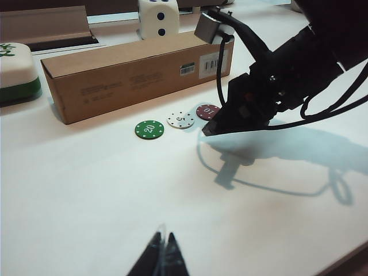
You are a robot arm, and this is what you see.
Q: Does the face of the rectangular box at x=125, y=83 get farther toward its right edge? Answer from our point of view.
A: Yes.
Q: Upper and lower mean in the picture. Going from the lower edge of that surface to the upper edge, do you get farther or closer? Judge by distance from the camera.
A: Closer.
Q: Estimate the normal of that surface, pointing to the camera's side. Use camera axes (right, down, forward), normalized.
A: (0.57, 0.51, -0.65)
